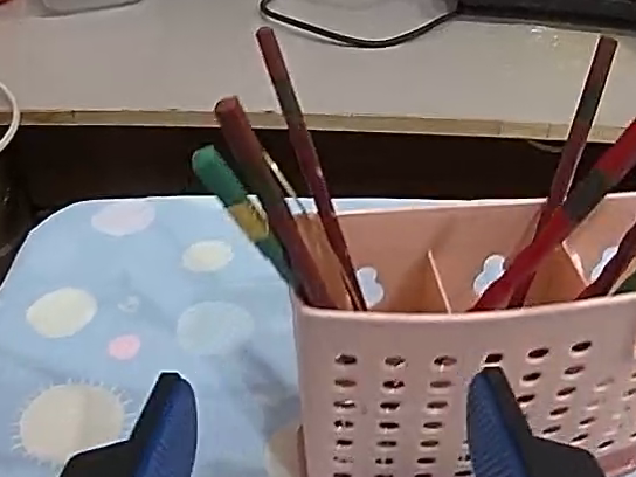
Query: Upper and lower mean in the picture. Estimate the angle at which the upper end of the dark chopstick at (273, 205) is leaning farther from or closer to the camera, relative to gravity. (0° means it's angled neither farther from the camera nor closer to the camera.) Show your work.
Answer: Ends: upper (222, 100); lower (326, 311)
Axis, lower to upper (right, down, forward): [-0.32, -0.69, -0.65]
Up: [-0.01, -0.78, -0.63]
Result: Closer by 3°
